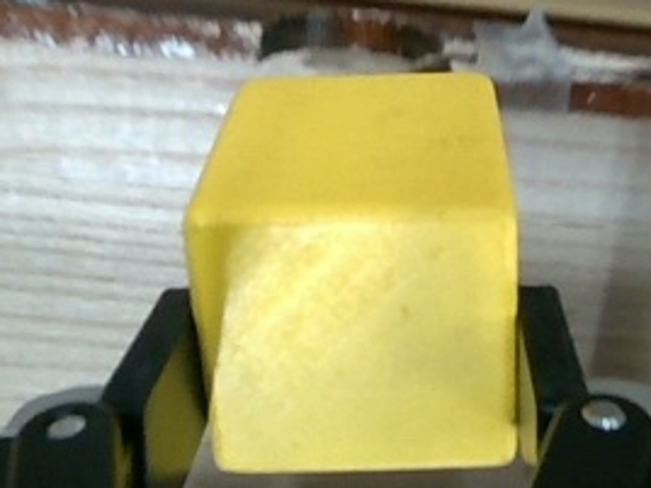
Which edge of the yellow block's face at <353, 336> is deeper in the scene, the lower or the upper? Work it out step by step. Normal (right, down, forward): x=-0.12, y=0.48, z=-0.87
Result: Lower.
